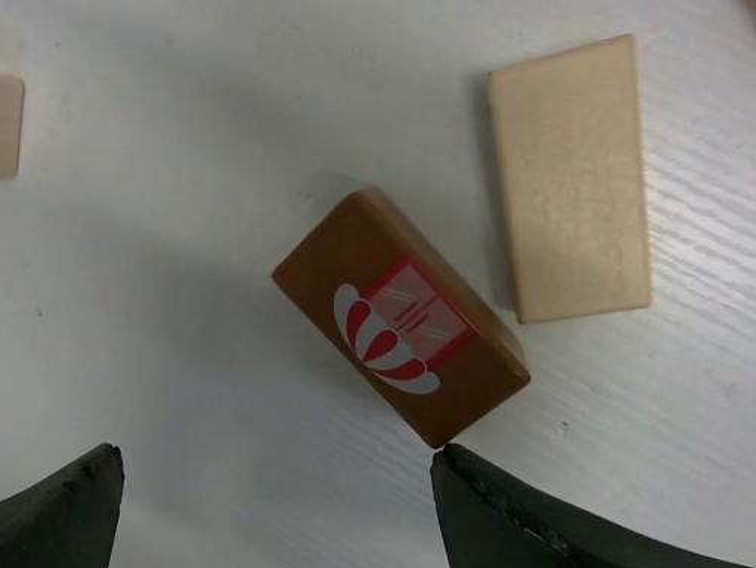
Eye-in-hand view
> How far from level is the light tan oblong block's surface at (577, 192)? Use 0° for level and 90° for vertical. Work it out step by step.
Normal (right, down, forward): [-0.10, 0.15, -0.98]
Up: [-0.13, 0.18, -0.98]
Result: 2 degrees
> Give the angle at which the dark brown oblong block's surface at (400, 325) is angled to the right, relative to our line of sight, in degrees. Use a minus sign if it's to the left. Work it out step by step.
Normal (right, down, forward): [-0.17, 0.15, -0.97]
Result: -8
